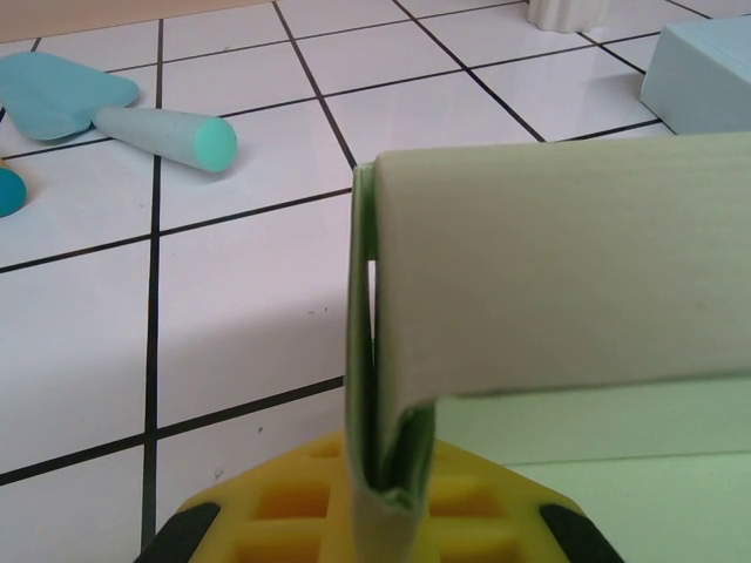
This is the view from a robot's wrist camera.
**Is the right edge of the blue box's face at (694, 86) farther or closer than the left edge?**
Closer

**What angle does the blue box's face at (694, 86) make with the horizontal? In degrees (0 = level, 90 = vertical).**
88°

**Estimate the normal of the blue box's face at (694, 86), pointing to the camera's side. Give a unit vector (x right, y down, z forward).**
[-0.99, 0.17, -0.03]

